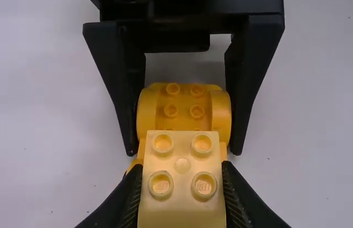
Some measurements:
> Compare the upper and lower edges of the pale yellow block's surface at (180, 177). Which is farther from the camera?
The upper edge
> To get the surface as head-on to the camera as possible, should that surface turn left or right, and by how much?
0°
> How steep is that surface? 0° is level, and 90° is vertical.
2°
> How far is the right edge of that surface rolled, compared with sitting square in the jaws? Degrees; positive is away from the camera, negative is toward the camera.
0
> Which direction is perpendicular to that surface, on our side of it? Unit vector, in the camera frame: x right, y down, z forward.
x=-0.02, y=-0.50, z=-0.87
